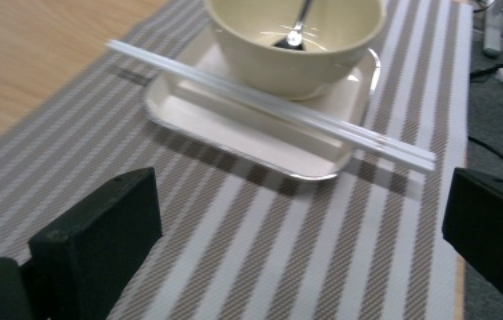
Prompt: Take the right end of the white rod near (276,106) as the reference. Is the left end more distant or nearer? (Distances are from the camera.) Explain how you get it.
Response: Ends: left (108,42); right (434,166)
Axis, right to left (right, down, forward): [-0.90, -0.38, 0.23]
Result: More distant

